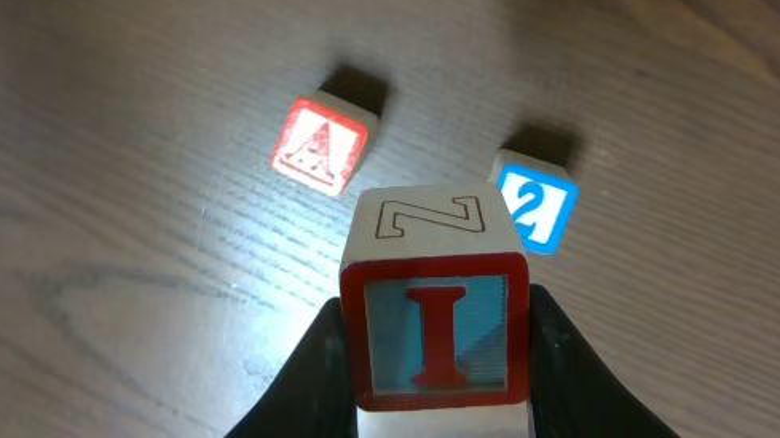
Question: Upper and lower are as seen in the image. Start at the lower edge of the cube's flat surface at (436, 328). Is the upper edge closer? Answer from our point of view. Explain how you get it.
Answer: Normal (right, down, forward): [-0.06, 0.39, -0.92]
Result: yes

